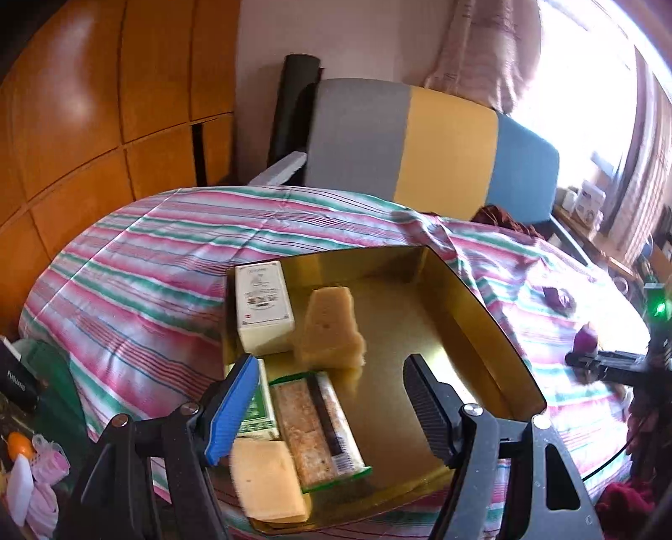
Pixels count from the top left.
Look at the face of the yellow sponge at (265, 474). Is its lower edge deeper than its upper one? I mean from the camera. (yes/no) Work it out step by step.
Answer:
Normal (right, down, forward): [0.22, -0.83, -0.51]
Result: no
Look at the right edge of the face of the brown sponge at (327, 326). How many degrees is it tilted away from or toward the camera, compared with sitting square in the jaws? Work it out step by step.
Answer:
Normal (right, down, forward): [-0.05, -0.70, -0.71]
Line between the fingertips: [1.00, 0.01, 0.03]
Result: 5 deg toward
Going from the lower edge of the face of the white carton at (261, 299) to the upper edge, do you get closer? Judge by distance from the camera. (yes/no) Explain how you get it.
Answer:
Normal (right, down, forward): [0.09, -0.78, -0.62]
Result: no
